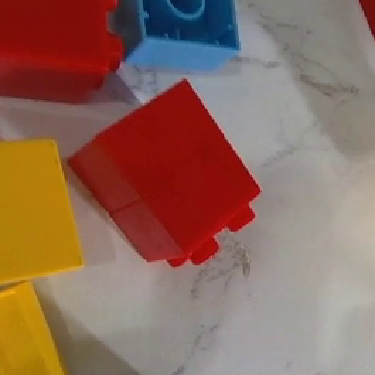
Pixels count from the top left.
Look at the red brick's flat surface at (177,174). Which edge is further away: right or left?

the right edge

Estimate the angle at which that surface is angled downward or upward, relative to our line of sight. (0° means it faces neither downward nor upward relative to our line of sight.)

13° upward

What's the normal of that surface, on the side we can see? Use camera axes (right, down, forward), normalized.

[0.39, -0.18, -0.90]

